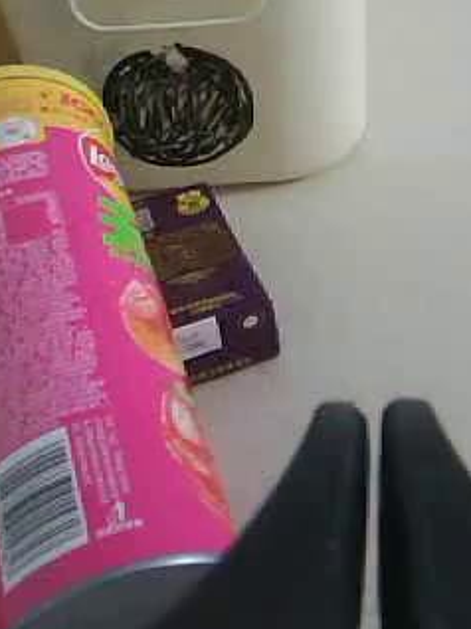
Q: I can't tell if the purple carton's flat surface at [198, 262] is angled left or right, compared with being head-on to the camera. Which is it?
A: left
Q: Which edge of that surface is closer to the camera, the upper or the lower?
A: lower
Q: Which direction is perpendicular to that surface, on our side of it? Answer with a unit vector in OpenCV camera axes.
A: [-0.20, -0.70, -0.69]
